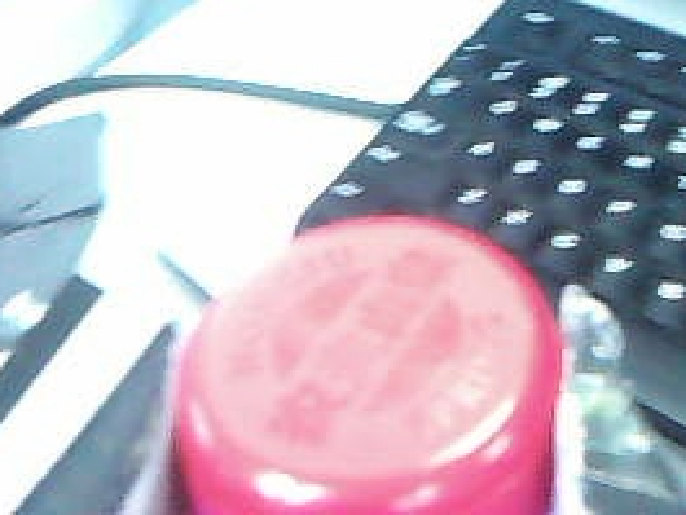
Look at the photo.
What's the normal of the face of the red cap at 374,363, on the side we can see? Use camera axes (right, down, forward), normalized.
x=-0.08, y=-0.58, z=-0.81
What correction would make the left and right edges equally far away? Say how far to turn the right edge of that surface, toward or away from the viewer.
Turn it away from the viewer by 4°.
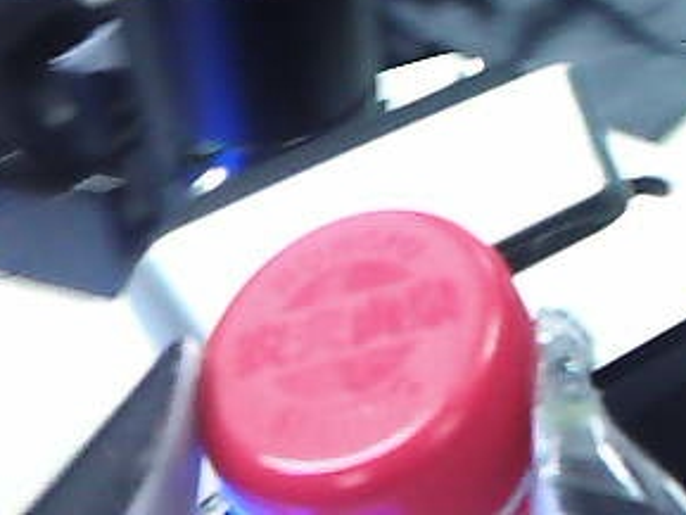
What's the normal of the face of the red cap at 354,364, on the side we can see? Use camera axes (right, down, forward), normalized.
x=-0.19, y=-0.67, z=-0.71
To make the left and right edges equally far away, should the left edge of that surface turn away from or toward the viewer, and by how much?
Turn it toward the viewer by 13°.
